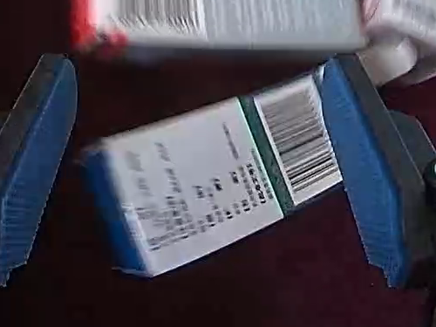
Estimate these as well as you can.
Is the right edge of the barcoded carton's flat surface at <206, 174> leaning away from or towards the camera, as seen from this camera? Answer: away
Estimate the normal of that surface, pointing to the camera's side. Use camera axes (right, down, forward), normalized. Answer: (0.48, -0.06, -0.88)
